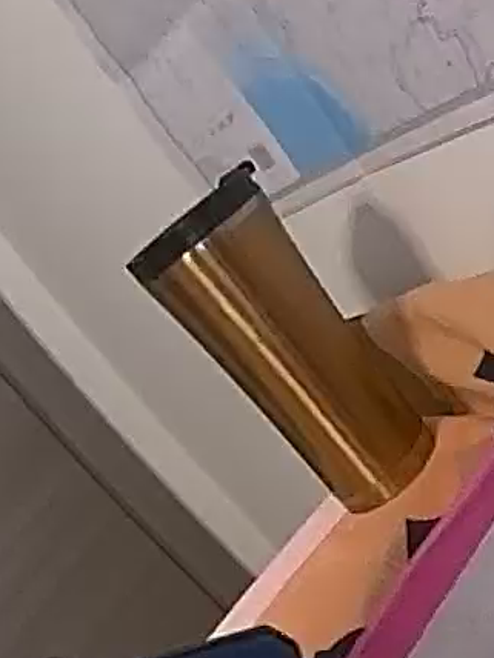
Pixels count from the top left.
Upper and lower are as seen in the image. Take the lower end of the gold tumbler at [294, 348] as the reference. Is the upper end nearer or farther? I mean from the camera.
nearer
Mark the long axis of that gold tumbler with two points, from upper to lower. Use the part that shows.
[179, 212] and [411, 483]
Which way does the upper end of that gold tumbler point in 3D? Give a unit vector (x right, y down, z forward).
[-0.65, -0.73, -0.22]
